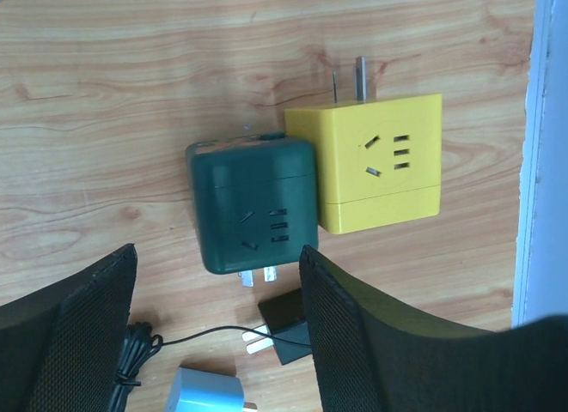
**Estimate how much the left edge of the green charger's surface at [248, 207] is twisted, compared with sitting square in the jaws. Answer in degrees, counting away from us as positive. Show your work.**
Normal (right, down, forward): x=0.28, y=0.24, z=-0.93
Line between the fingertips: x=0.99, y=0.00, z=0.14
Result: -9

